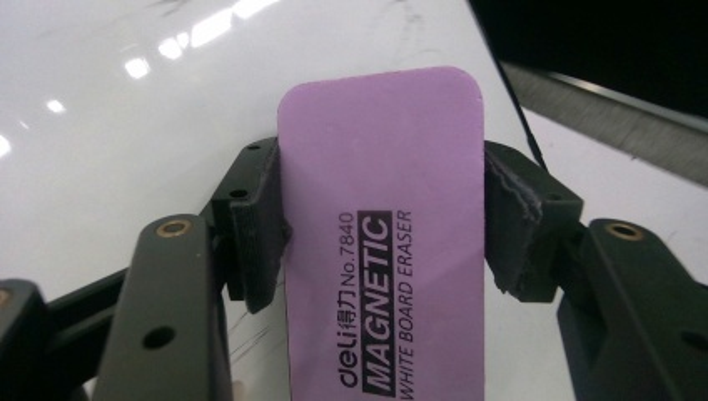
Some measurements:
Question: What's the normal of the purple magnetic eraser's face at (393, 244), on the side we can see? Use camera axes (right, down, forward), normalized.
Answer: (-0.20, 0.18, -0.96)

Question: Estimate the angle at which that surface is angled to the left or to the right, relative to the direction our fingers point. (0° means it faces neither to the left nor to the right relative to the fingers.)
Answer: Left by 11°

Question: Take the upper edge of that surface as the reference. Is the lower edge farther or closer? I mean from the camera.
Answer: Farther

